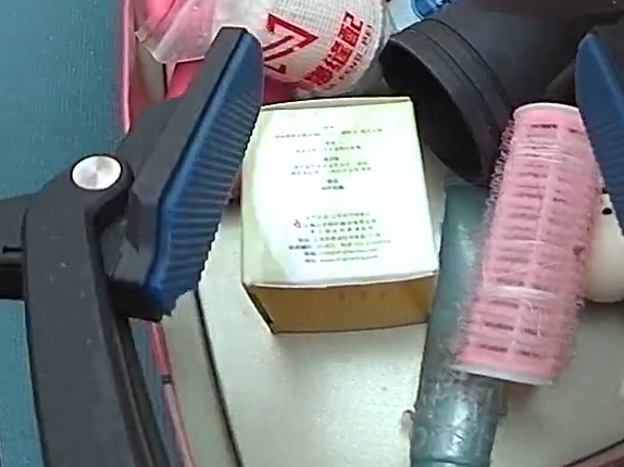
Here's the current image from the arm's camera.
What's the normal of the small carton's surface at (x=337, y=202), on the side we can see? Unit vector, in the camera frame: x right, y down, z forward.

x=-0.10, y=-0.37, z=-0.92

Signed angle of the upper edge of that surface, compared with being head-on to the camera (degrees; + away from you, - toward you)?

24

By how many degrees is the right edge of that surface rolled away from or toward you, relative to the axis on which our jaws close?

away by 1 degree

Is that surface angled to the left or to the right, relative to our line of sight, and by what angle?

left by 4 degrees

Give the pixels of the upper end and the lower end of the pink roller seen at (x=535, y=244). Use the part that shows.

(x=558, y=104) and (x=507, y=380)

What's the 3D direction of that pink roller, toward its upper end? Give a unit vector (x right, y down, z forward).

x=0.30, y=-0.94, z=0.15

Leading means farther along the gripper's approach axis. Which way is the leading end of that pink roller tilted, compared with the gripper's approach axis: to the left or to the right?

right

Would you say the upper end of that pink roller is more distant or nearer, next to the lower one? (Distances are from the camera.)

more distant

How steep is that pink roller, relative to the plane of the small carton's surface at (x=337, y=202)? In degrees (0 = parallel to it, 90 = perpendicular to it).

10 degrees

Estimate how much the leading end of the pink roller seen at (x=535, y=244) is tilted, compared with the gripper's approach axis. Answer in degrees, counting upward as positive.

32

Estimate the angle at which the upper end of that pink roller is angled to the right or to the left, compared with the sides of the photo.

right by 10 degrees

